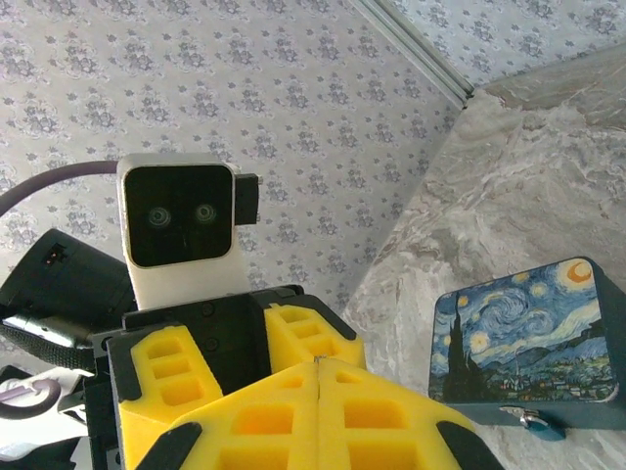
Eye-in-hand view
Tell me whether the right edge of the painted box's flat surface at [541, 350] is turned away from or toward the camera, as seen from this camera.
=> Toward
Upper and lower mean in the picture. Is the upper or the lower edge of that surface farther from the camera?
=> Upper
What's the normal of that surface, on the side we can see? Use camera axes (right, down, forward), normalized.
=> x=-0.79, y=-0.50, z=-0.37
